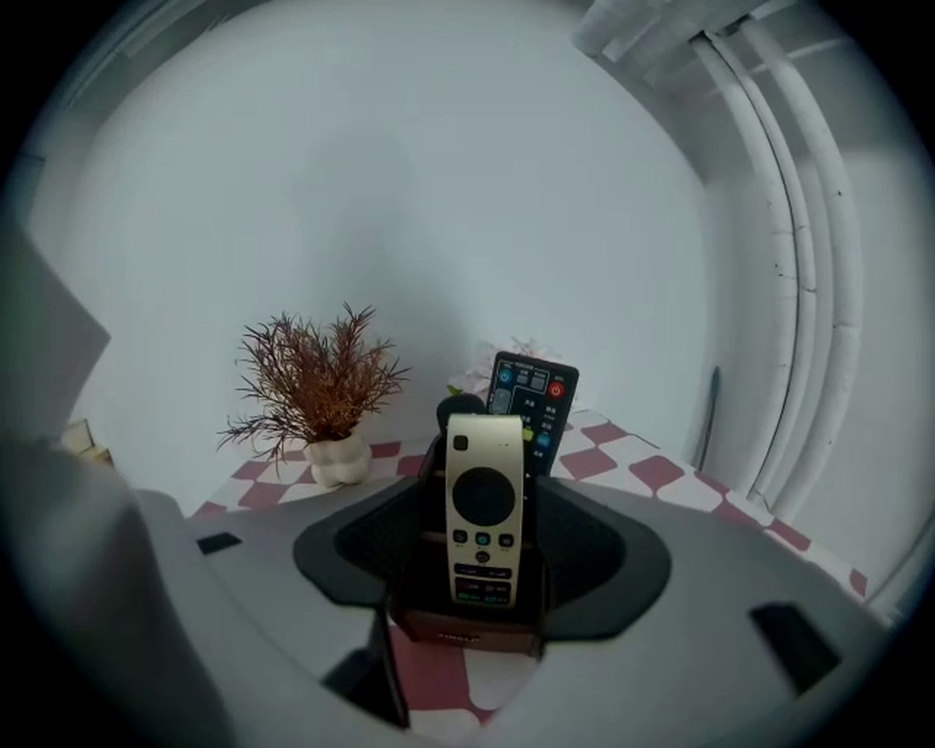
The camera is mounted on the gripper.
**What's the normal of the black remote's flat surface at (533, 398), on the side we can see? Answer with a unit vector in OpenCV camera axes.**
(-0.52, 0.02, -0.85)

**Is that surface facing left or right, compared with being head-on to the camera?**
Left.

